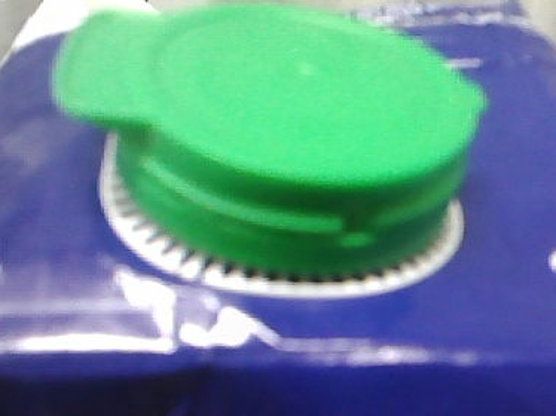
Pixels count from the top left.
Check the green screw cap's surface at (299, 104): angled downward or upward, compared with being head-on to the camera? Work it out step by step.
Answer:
Normal (right, down, forward): x=0.04, y=-0.76, z=-0.65
Result: upward
